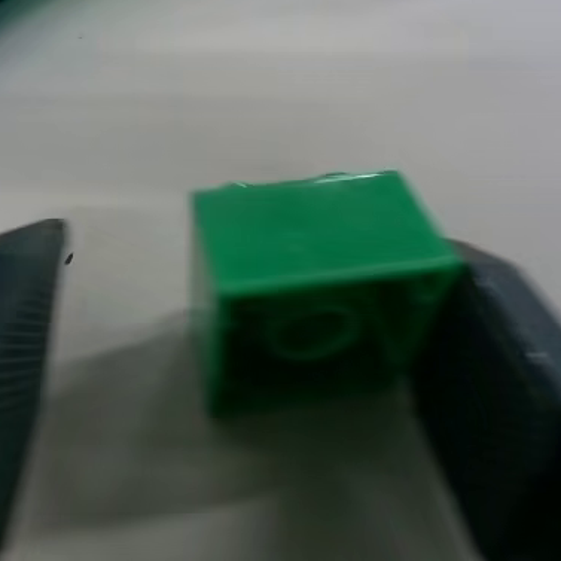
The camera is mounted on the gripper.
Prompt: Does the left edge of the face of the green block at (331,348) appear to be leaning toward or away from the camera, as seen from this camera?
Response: Toward.

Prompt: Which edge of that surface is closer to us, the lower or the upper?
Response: Upper.

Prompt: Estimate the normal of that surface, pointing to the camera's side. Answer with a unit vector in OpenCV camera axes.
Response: x=0.20, y=0.76, z=-0.62

